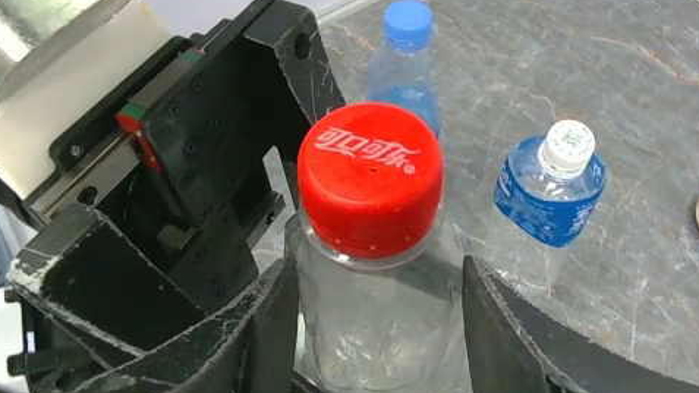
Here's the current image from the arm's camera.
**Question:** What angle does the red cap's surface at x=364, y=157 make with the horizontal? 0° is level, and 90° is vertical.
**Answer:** 4°

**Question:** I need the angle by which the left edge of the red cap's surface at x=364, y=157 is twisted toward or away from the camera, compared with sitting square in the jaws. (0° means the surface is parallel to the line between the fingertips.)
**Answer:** Away by 2°

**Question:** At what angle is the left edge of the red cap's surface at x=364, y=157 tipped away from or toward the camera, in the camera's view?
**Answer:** Away by 5°

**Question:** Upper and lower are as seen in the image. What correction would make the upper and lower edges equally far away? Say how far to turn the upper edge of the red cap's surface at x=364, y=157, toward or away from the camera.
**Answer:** Turn it toward the camera by 36°

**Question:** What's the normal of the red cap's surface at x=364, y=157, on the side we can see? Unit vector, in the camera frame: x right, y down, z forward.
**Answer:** x=-0.09, y=-0.53, z=-0.84

